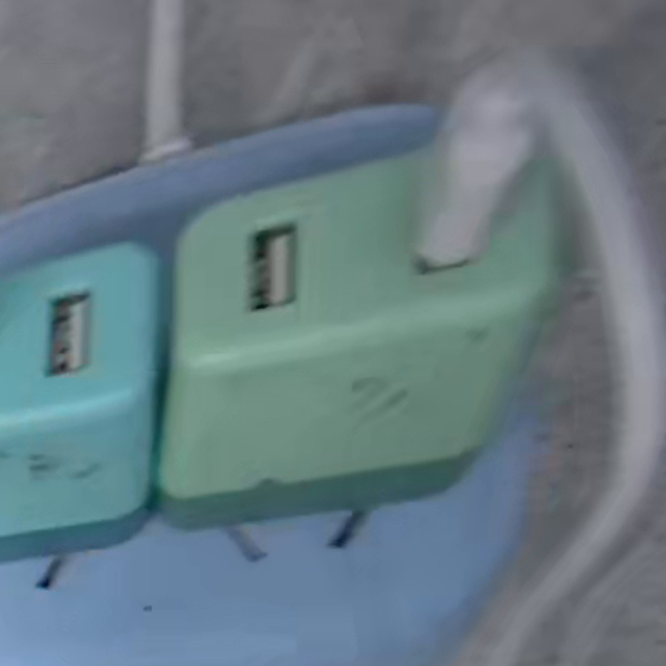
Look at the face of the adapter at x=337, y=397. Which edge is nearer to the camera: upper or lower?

upper

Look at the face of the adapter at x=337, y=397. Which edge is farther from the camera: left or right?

right

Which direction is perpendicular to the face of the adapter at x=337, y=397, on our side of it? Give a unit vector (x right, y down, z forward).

(0.11, 0.81, -0.57)

